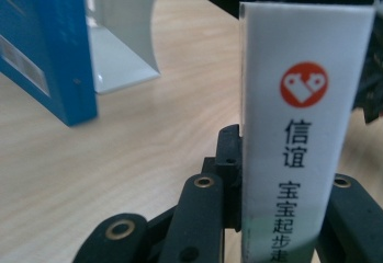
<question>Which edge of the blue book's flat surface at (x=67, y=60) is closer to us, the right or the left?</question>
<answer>Left</answer>
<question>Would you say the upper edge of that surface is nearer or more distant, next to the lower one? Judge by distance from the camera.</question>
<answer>Nearer</answer>
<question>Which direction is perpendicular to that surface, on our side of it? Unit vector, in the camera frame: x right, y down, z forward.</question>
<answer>x=0.64, y=0.62, z=-0.45</answer>
